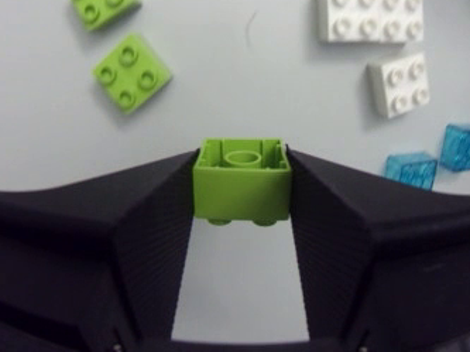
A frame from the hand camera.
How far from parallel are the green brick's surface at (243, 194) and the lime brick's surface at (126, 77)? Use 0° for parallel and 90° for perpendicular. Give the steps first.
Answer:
Normal (right, down, forward): [-0.02, 0.44, -0.90]
Other normal: [0.09, 0.38, -0.92]
Result: 7°
